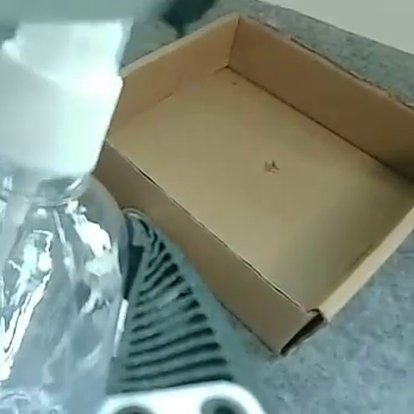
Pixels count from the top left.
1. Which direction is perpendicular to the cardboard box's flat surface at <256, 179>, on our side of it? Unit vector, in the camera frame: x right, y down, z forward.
(0.27, -0.59, -0.76)
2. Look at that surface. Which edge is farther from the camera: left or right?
The right edge.
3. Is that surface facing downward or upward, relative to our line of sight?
Upward.
